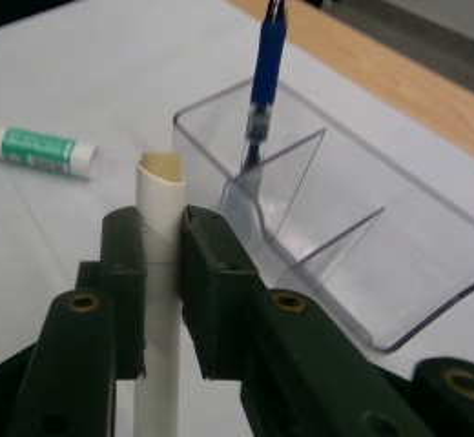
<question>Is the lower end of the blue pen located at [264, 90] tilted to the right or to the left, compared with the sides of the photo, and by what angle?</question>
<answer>Left by 9°.</answer>
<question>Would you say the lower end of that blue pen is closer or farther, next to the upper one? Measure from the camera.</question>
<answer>Farther.</answer>
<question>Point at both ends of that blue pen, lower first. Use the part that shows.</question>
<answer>[251, 169] and [278, 0]</answer>
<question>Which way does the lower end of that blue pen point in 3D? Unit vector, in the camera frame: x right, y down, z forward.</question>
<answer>[-0.13, 0.86, 0.50]</answer>
